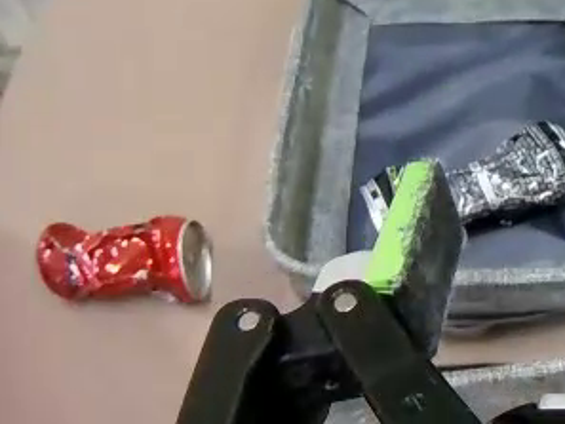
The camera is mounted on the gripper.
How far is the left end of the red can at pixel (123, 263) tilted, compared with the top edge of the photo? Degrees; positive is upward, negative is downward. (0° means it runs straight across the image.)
-2
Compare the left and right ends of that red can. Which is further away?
Left
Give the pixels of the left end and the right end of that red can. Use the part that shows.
(36, 264) and (212, 258)
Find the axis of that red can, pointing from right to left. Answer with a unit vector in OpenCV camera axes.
x=-0.95, y=0.13, z=0.28
